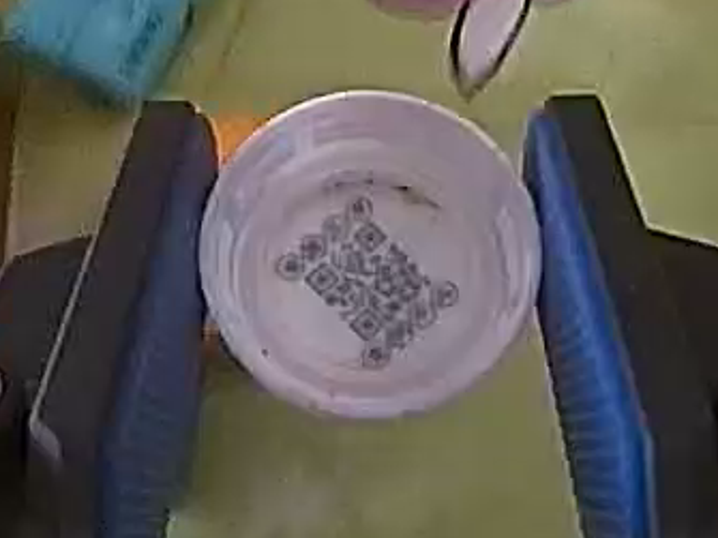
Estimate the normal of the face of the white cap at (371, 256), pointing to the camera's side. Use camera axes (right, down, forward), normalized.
(-0.20, 0.05, -0.98)
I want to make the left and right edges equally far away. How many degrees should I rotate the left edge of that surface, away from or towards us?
turn it towards us by 11°
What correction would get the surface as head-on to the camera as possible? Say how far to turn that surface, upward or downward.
turn it up by 2°
